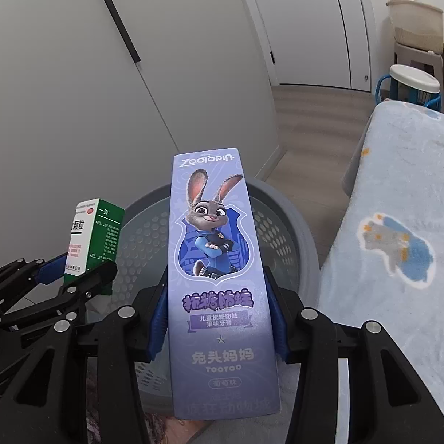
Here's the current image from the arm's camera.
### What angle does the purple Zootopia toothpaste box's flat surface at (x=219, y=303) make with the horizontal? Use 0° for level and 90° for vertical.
15 degrees

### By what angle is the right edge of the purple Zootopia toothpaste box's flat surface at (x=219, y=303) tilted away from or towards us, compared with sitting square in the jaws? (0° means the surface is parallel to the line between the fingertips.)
4 degrees towards

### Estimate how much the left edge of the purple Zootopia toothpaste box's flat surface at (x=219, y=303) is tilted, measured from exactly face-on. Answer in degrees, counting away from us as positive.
3

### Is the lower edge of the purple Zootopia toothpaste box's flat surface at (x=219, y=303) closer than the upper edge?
yes

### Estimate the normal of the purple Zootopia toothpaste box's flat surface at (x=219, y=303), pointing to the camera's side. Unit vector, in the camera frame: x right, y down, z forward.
(-0.05, -0.54, -0.84)

